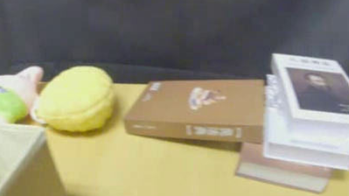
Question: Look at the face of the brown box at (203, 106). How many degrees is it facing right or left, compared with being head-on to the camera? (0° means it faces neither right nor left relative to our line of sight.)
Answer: left by 9 deg

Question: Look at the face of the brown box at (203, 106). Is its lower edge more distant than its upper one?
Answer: nope

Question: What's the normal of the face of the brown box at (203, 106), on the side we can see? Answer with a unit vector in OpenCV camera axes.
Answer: [-0.14, -0.84, -0.52]

